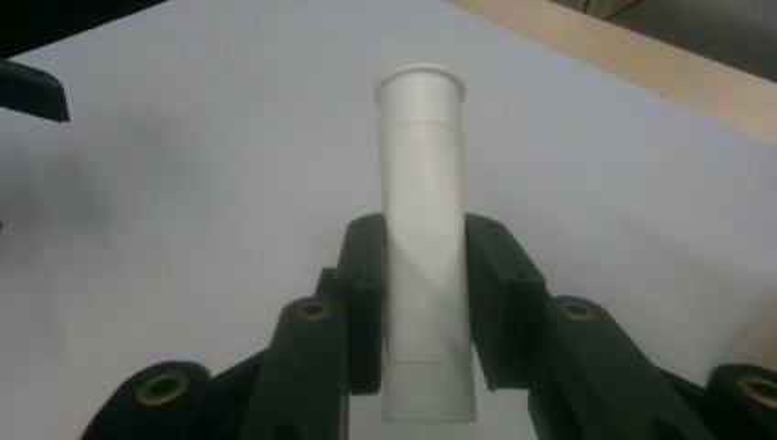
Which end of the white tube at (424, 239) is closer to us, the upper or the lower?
lower

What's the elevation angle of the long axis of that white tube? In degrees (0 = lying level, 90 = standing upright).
20 deg

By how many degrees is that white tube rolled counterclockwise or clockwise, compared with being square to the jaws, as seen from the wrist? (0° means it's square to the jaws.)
1 deg CCW

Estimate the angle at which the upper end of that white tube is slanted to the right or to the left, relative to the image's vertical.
3 deg left

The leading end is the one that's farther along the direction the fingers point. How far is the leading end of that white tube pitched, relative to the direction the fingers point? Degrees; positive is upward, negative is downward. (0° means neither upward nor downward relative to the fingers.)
54

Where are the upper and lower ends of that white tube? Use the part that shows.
(415, 64) and (432, 421)

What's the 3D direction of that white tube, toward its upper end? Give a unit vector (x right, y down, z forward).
x=-0.02, y=-0.95, z=0.30

